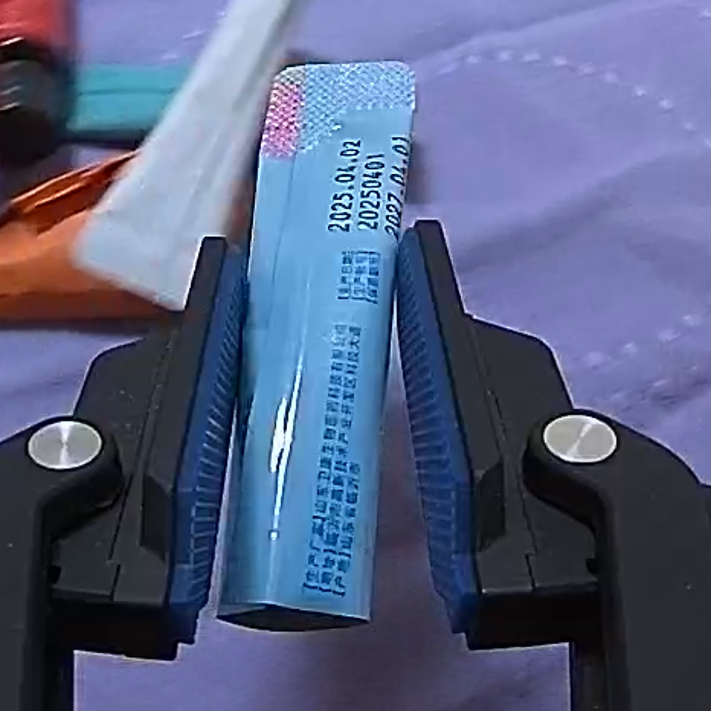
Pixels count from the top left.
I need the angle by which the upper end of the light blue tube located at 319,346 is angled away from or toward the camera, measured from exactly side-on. away by 32 degrees
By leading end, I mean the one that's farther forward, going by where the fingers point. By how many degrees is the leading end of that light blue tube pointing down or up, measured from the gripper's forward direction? up by 27 degrees
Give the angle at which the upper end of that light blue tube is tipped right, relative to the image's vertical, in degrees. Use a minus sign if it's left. 6
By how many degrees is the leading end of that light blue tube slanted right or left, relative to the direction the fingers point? right by 6 degrees
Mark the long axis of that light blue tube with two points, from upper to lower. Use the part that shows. 347,58 and 288,631
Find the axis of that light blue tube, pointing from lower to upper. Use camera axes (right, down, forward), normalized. (0.06, -0.88, 0.47)
